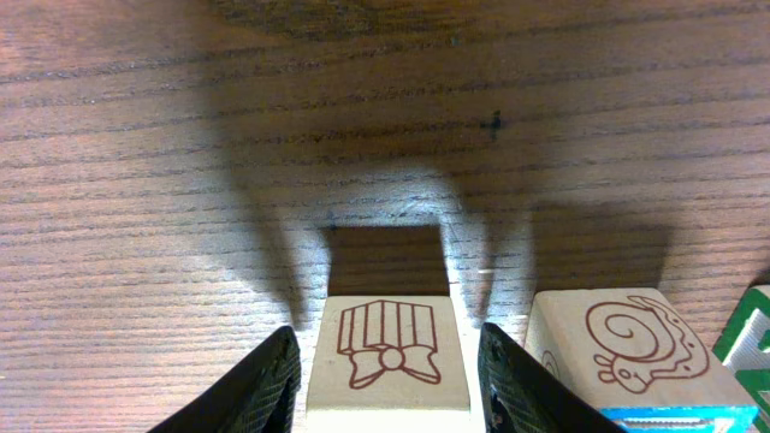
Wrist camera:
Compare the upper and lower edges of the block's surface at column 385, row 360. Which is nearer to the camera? The lower edge.
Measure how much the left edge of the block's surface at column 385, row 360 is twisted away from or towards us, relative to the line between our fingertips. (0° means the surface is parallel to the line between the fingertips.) 1° away from us.
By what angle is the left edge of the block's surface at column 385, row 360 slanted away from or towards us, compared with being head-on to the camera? 0°.
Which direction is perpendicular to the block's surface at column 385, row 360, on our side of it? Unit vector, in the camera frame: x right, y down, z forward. x=-0.01, y=-0.82, z=-0.57
